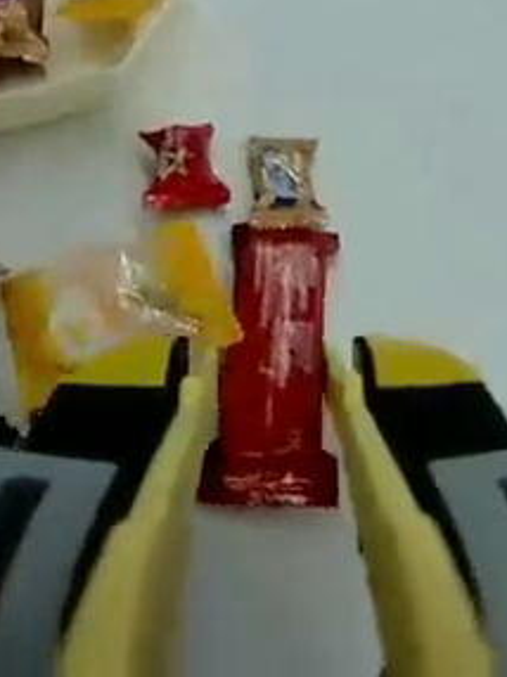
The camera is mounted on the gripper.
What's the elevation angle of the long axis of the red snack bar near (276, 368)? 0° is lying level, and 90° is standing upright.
6 degrees
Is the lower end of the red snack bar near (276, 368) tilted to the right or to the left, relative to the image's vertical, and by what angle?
left by 3 degrees
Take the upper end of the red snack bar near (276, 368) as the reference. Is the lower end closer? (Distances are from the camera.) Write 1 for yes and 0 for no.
1
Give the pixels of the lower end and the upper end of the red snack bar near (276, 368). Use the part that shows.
(269, 508) and (282, 227)
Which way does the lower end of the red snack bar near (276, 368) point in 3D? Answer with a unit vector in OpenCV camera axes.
x=-0.06, y=0.97, z=-0.23
